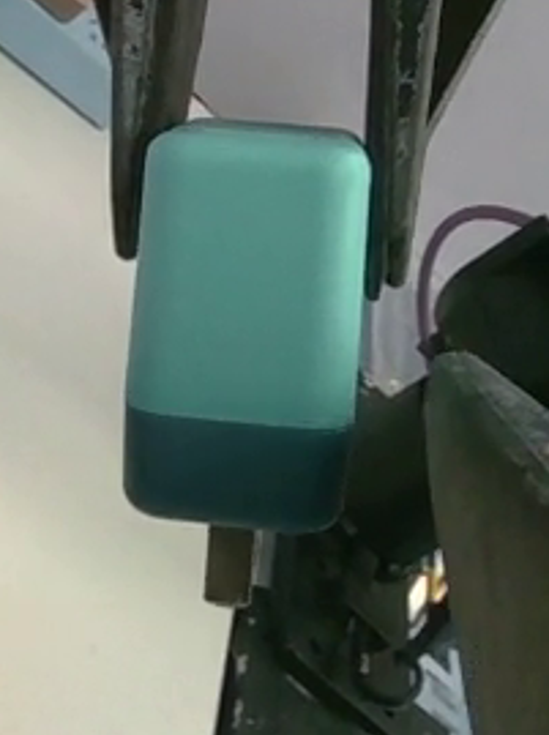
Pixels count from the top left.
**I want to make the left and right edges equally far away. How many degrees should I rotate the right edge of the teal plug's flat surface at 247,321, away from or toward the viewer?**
Turn it away from the viewer by 5 degrees.

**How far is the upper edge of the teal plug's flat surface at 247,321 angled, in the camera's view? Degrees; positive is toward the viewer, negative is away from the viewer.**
8

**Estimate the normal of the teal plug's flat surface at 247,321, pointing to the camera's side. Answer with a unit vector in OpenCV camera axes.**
[-0.06, 0.17, -0.98]

